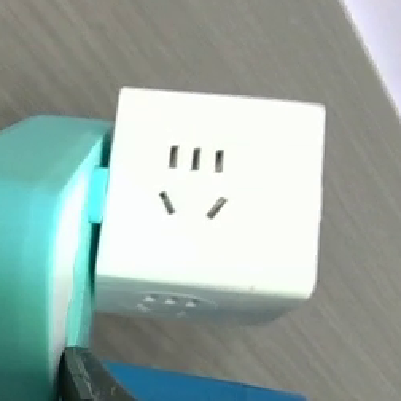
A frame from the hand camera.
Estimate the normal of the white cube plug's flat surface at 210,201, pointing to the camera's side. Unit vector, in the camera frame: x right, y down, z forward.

[0.24, -0.35, -0.91]

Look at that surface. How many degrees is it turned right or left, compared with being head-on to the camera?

right by 16°

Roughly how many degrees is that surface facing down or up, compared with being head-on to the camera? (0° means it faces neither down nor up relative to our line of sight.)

up by 21°

